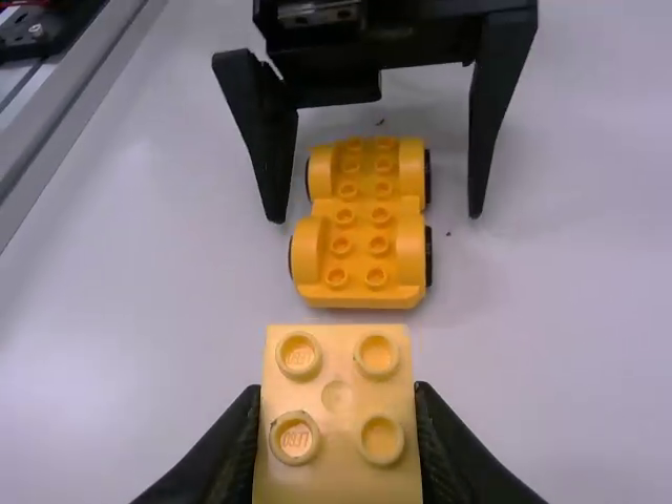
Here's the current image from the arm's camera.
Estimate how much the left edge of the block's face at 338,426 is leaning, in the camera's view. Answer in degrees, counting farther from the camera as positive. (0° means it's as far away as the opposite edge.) 4
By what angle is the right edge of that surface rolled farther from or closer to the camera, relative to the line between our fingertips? 4° closer
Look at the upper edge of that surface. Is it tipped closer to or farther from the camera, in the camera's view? farther
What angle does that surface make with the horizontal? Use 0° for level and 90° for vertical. 7°
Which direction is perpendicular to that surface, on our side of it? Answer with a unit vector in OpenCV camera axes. [-0.08, -0.52, -0.85]
